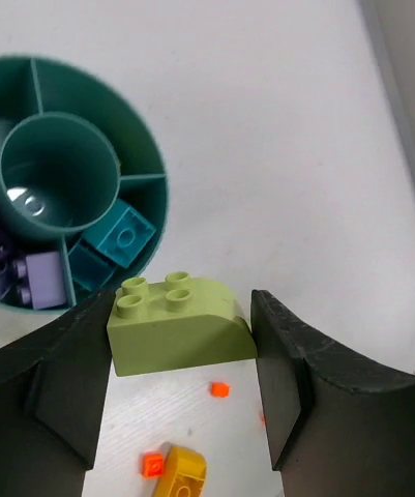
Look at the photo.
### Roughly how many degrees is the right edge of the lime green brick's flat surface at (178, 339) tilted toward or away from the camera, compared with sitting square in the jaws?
3° away

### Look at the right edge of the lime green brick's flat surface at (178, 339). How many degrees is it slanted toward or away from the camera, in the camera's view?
1° away

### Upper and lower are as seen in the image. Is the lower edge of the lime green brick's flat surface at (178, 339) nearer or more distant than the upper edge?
more distant

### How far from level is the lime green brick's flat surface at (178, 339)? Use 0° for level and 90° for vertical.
37°

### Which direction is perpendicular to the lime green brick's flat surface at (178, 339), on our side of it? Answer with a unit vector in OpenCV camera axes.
(0.07, 0.32, -0.94)

